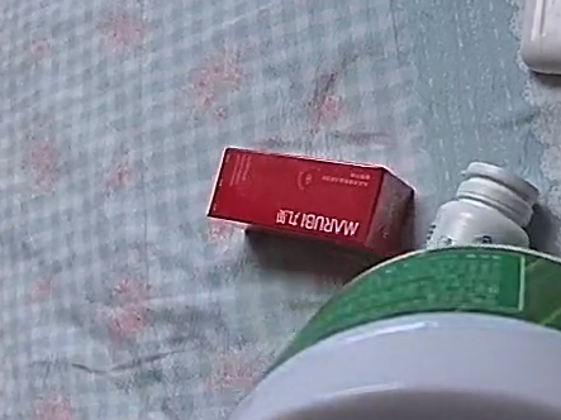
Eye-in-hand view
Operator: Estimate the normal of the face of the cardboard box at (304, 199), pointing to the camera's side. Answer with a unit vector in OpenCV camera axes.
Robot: [-0.52, -0.23, -0.82]
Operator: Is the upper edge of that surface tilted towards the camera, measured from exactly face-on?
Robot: No
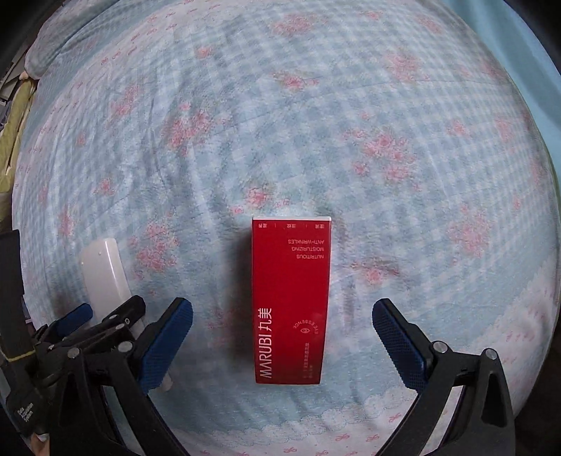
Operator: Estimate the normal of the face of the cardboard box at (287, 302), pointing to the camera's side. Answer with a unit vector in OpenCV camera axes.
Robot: [-0.06, -0.02, -1.00]
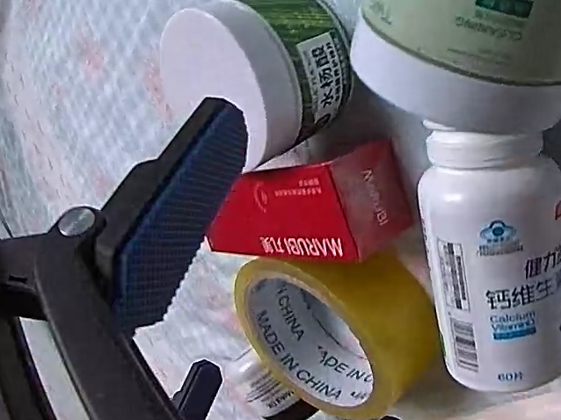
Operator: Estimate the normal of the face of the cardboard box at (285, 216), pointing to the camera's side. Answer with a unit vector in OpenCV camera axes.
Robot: [-0.71, 0.36, -0.61]
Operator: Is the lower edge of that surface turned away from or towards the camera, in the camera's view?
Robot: Away
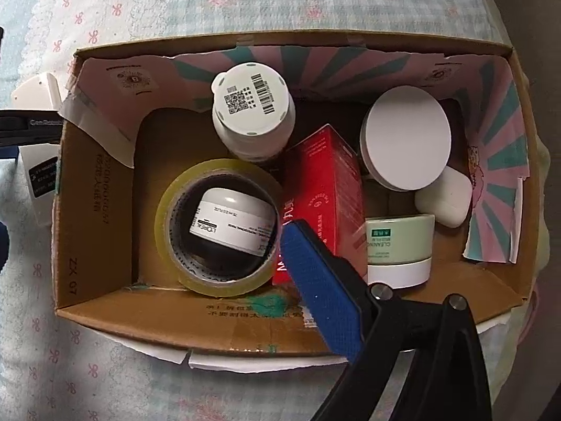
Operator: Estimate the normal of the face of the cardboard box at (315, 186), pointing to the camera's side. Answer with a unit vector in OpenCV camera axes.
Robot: [-0.61, -0.48, -0.63]
